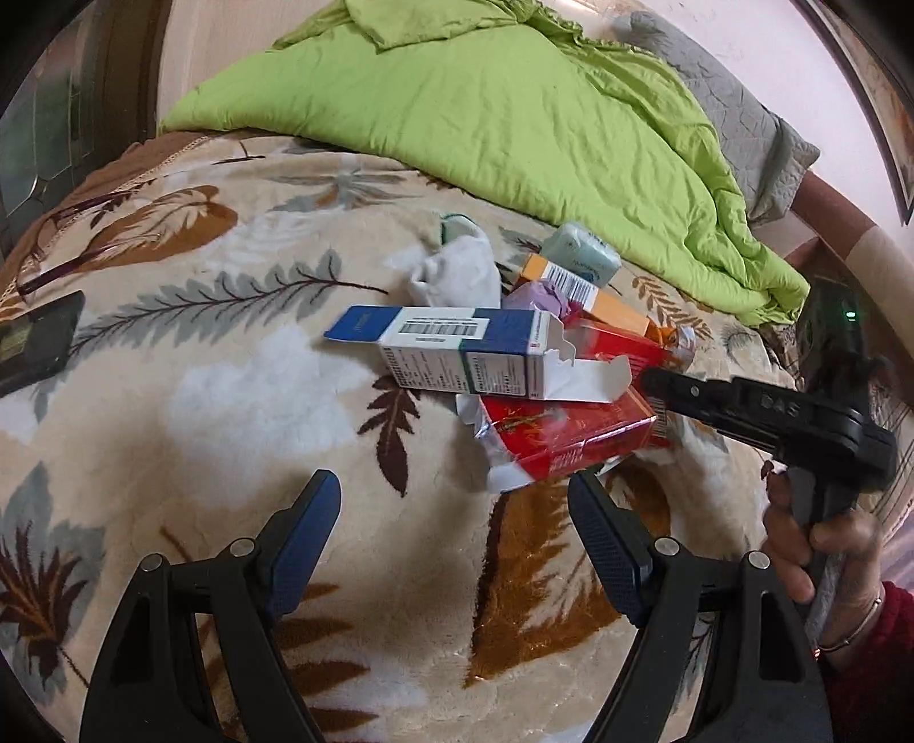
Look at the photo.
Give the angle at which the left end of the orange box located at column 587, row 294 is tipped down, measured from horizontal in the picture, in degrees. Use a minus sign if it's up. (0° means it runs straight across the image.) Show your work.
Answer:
Ends: left column 527, row 258; right column 644, row 333
Result: -33
